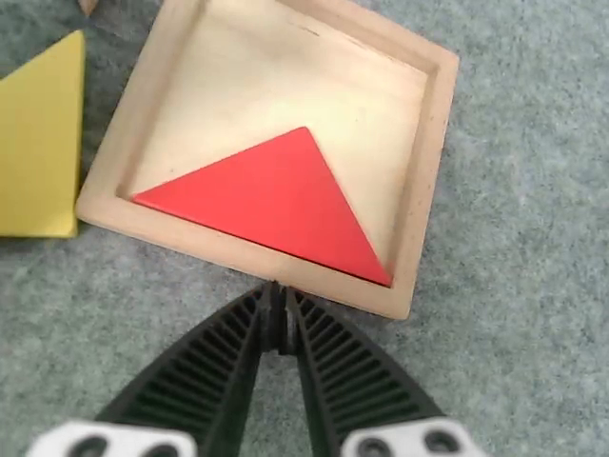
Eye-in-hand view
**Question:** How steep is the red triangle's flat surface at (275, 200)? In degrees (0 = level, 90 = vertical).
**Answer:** 3 degrees

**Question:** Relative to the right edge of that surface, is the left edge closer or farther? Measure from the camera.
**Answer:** closer

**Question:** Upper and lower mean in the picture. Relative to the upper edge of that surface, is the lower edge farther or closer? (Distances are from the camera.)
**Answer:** closer

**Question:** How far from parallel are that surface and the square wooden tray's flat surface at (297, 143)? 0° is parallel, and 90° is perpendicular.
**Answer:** 2 degrees

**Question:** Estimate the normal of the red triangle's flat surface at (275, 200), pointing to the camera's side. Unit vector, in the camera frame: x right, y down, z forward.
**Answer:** [0.33, -0.22, -0.92]

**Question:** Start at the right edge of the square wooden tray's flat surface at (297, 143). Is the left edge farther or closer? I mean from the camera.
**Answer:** closer

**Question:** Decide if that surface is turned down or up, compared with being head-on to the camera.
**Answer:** up

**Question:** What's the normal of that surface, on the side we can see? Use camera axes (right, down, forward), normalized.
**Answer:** [0.31, -0.24, -0.92]

